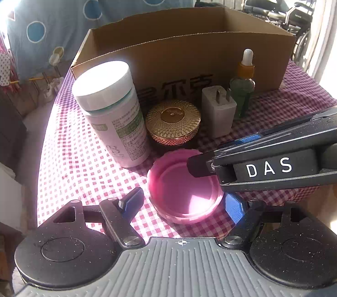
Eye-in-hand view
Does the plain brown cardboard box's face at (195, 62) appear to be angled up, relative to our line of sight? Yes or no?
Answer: No.
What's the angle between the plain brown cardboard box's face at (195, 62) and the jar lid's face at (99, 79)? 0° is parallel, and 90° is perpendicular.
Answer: 90°.
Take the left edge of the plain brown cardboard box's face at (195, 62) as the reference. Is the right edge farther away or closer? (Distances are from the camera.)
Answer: Farther away.
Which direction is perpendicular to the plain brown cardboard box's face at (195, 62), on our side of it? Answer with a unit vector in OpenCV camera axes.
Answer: [0.32, 0.77, -0.56]
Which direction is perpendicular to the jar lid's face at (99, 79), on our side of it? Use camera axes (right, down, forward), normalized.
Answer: [-0.07, -0.57, -0.82]
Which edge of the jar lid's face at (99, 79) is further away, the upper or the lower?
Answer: Upper.
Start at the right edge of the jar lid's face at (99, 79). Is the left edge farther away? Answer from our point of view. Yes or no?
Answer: Yes.
